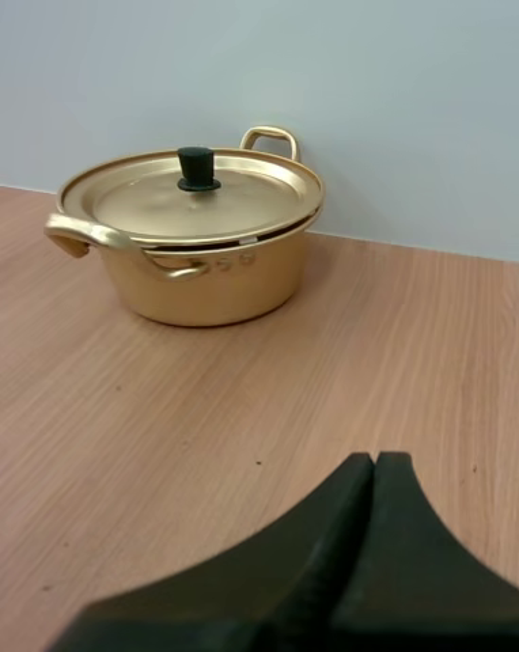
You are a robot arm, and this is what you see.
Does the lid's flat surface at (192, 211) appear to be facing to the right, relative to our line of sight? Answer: No.
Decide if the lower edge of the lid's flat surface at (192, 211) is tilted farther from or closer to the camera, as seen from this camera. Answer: Closer.
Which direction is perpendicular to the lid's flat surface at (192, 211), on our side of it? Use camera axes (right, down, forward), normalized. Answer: x=-0.09, y=-0.82, z=-0.57
